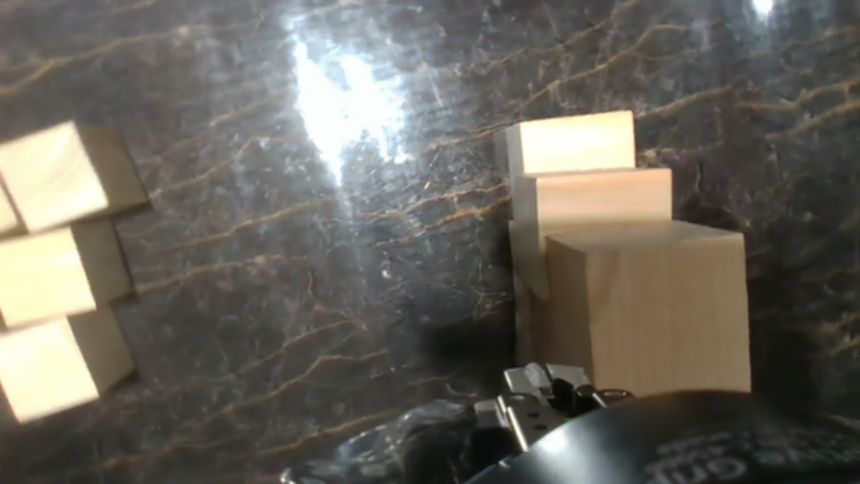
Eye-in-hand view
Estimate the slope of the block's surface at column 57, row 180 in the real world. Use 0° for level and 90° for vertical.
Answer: 1°
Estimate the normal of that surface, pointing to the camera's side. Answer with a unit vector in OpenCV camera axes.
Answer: x=0.03, y=0.14, z=-0.99
